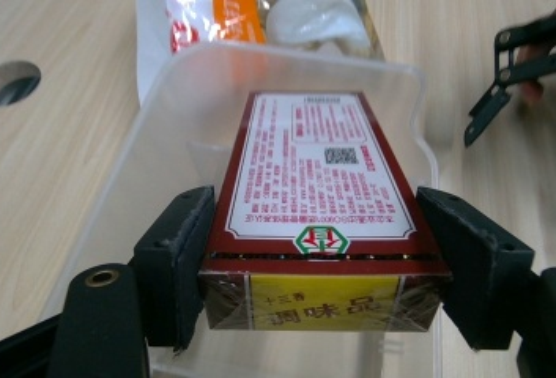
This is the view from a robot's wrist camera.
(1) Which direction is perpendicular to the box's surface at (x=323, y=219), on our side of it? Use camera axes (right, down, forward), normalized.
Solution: x=0.01, y=-0.76, z=-0.65
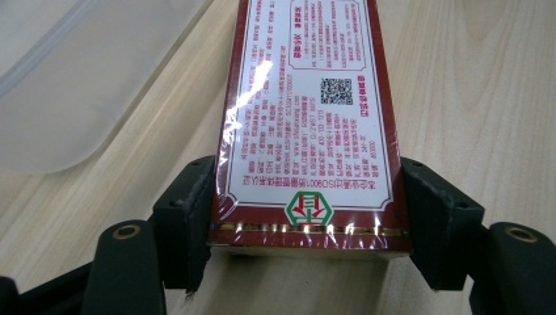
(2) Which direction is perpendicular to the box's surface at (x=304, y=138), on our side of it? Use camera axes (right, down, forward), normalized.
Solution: x=0.00, y=-0.40, z=-0.92
